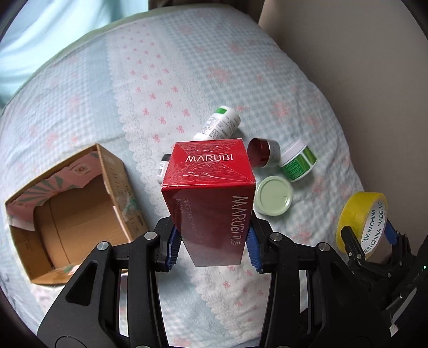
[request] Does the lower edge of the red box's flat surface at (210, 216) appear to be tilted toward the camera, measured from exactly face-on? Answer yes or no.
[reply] no
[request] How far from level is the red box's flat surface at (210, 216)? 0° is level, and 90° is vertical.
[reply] 48 degrees
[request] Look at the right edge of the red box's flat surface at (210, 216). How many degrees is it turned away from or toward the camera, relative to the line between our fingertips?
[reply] 0 degrees
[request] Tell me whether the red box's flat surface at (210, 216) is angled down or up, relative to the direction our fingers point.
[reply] down
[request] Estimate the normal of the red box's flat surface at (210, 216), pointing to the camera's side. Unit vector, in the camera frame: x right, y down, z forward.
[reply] [0.01, 0.64, -0.77]
